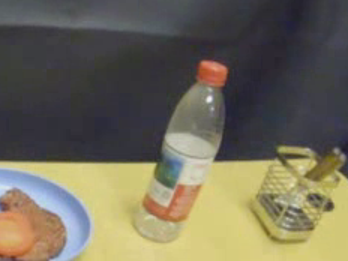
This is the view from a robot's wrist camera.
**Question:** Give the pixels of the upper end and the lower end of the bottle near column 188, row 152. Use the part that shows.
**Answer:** column 212, row 61 and column 153, row 241

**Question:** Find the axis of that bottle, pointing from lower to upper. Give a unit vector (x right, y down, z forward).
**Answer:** [0.26, -0.94, -0.23]

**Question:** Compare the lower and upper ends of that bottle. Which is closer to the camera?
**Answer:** upper

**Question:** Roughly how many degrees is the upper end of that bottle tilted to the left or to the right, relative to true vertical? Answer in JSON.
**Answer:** {"direction": "left", "degrees": 1}

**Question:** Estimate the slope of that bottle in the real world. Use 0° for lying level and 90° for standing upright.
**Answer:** 82°

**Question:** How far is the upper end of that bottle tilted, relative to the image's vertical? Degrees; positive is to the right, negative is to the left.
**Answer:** 18

